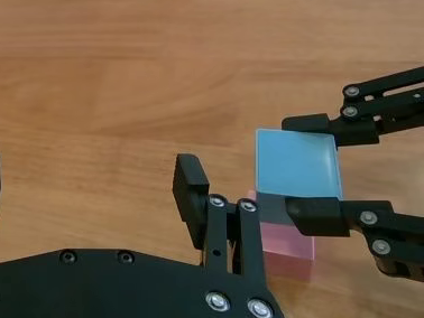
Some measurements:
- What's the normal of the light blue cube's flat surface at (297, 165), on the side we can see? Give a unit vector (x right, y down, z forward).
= x=-0.03, y=-0.49, z=-0.87
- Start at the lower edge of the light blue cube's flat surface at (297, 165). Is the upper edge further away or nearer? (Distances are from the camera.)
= Further away.
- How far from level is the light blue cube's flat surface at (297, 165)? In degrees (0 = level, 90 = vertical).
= 4°.
